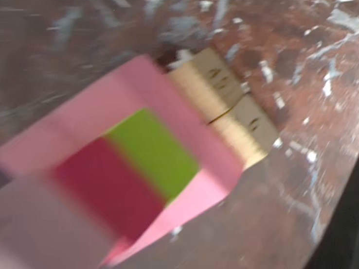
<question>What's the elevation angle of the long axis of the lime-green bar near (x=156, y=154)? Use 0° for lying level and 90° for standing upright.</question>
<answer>2 degrees</answer>
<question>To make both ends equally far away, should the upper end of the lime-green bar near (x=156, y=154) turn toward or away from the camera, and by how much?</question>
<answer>Turn it 7 degrees away from the camera</answer>
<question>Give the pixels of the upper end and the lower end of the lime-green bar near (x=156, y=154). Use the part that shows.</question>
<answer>(x=126, y=118) and (x=186, y=188)</answer>
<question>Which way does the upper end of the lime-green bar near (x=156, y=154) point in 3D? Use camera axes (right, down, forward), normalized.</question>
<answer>x=-0.62, y=-0.78, z=-0.11</answer>
